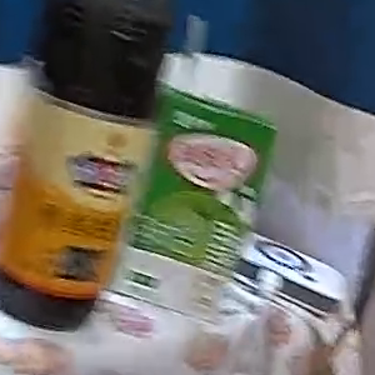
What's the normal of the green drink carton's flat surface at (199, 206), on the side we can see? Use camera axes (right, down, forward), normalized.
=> x=0.11, y=0.23, z=-0.97
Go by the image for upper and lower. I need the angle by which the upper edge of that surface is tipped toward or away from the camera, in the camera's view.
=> 15 degrees toward
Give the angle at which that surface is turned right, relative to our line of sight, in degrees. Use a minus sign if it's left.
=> 7
